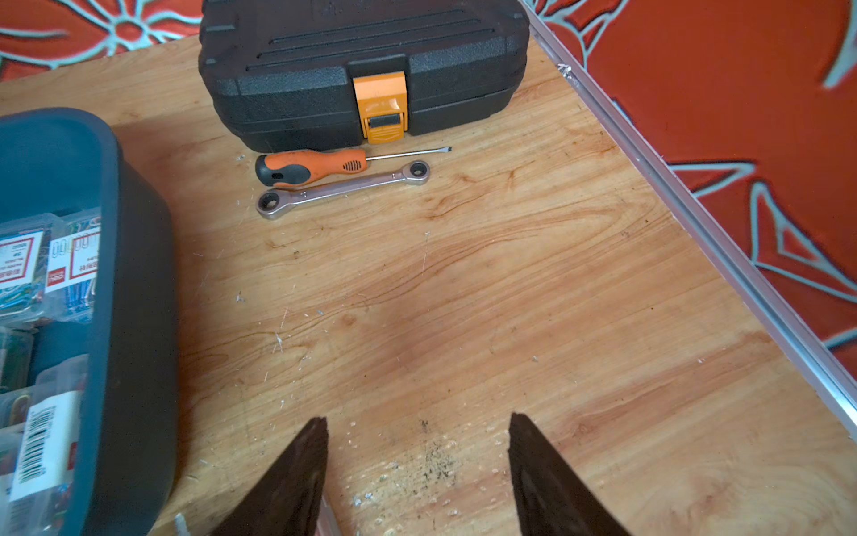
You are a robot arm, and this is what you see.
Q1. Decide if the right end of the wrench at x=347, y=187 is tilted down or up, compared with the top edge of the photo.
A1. up

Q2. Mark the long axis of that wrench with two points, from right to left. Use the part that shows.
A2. x=430, y=169 and x=256, y=207

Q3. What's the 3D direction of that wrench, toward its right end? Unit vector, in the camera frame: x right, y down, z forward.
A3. (0.96, -0.23, 0.14)

